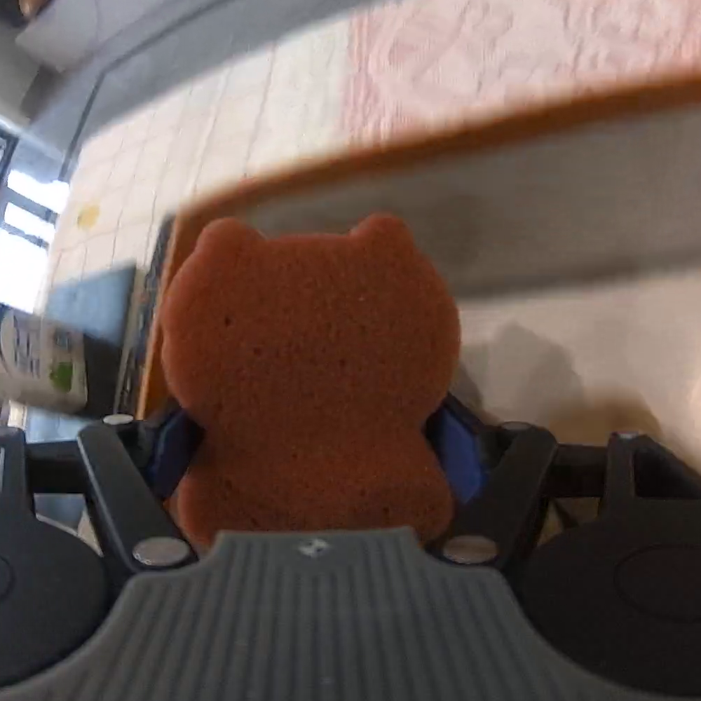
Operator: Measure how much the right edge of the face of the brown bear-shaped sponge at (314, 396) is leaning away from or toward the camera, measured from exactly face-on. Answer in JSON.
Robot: {"direction": "none", "degrees": 0}
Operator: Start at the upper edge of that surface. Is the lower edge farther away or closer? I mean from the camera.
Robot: farther away
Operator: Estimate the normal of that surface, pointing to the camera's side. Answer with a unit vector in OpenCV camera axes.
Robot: x=0.07, y=0.14, z=-0.99
